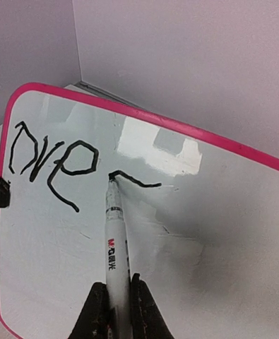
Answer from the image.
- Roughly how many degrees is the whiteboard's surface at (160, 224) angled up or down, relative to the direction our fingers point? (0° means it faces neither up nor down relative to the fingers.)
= up by 17 degrees
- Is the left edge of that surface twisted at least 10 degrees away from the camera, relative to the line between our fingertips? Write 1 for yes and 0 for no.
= 1
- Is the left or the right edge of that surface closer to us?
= right
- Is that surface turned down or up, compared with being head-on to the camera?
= down
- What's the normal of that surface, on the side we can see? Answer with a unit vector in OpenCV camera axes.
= [-0.31, 0.16, -0.94]
